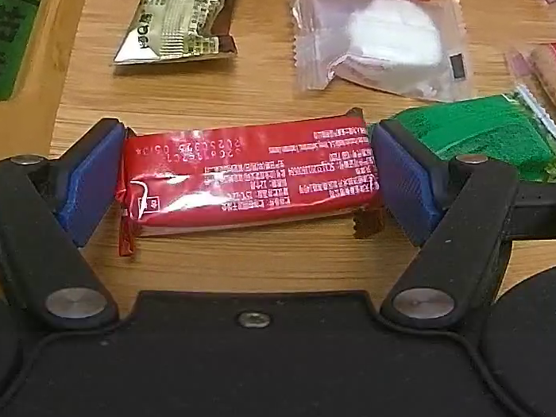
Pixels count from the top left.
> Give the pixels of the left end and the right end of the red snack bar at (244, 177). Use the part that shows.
(114, 191) and (374, 157)
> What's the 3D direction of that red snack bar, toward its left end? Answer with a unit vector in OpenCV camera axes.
[-0.98, 0.15, -0.16]
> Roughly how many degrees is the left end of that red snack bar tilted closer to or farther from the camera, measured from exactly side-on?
7° closer
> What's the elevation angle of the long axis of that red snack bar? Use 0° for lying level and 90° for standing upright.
2°
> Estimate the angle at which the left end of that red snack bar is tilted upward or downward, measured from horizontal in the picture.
7° down
